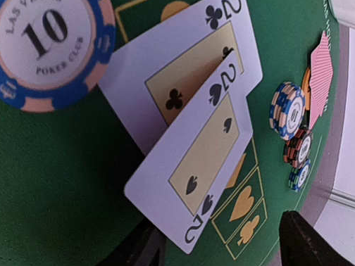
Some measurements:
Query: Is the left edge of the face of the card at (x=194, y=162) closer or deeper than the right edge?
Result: closer
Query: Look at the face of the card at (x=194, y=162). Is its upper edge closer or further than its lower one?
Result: closer
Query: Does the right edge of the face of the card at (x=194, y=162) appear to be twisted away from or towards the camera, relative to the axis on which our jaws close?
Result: away from the camera
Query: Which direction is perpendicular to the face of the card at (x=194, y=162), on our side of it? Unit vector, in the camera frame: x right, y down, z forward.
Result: x=0.73, y=0.18, z=-0.67
